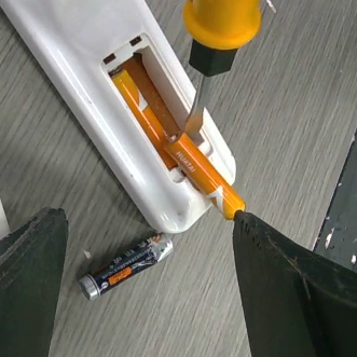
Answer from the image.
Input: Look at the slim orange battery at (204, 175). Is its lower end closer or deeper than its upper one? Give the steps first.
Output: Ends: lower (237, 215); upper (172, 137)
Axis, upper to lower (right, down, forward): [0.61, 0.71, 0.36]
Result: Deeper.
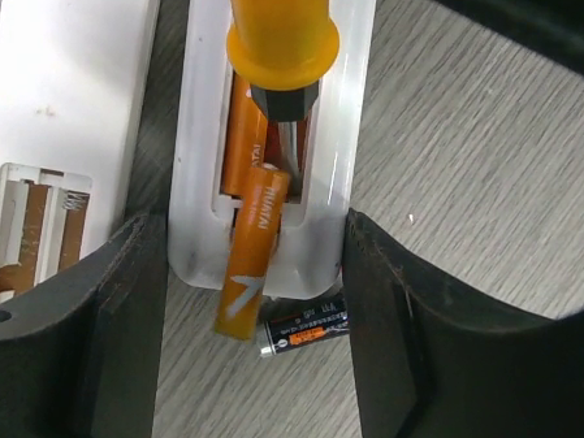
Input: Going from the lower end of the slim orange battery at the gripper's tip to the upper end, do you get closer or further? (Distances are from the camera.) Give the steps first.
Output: Ends: upper (270, 164); lower (233, 338)
Axis, lower to upper (right, down, forward): [0.21, -0.95, -0.23]
Result: Closer.
